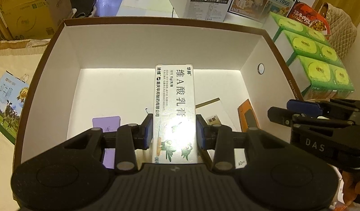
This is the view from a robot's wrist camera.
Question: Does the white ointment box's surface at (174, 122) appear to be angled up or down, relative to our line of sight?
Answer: up

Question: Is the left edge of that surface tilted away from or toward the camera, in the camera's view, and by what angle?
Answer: 0 degrees

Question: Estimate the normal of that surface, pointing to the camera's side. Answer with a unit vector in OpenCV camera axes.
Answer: [0.03, -0.35, -0.93]

